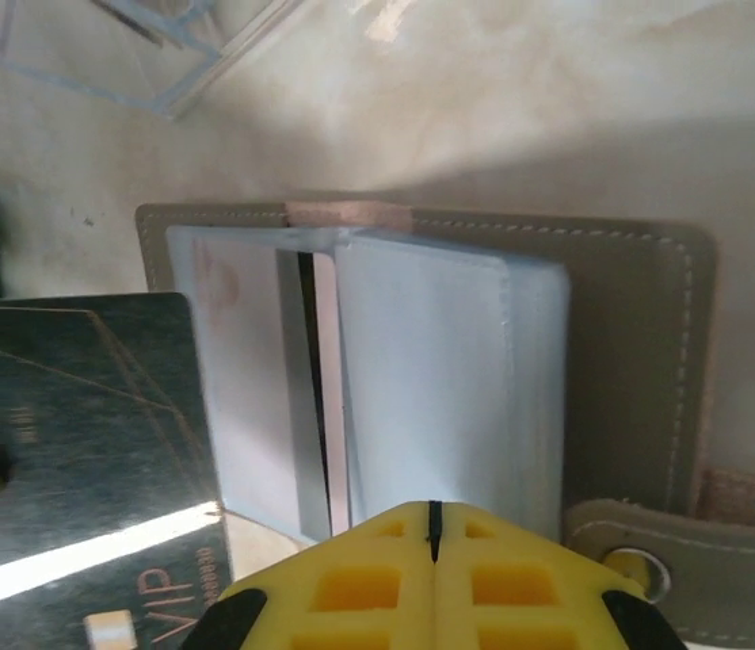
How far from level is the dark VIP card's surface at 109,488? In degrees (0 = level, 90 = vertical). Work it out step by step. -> Normal (right, down, forward): [0.14, 0.23, -0.96]
Up: [-0.58, 0.28, -0.76]
Result: 44 degrees
